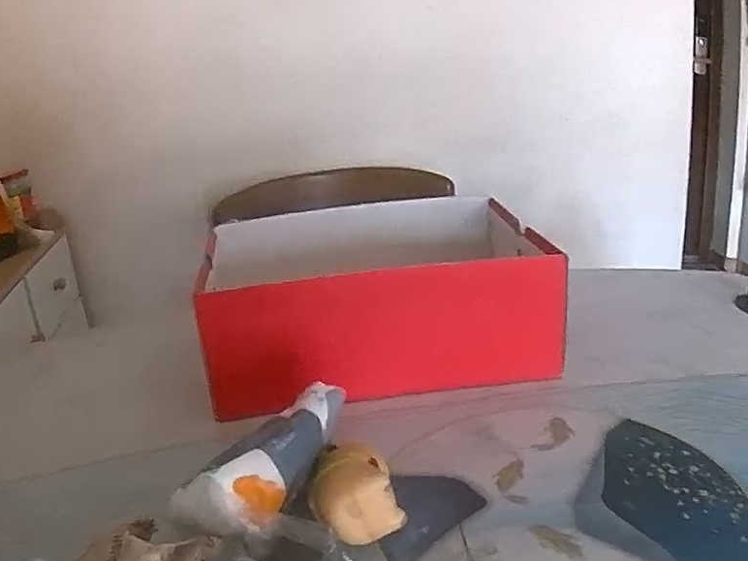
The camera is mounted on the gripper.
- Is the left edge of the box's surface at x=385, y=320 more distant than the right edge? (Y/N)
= N
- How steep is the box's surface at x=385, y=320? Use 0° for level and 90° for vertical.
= 87°
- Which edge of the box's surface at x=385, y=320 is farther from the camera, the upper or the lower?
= lower
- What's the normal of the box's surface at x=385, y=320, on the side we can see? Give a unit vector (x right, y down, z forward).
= x=0.14, y=0.35, z=-0.93
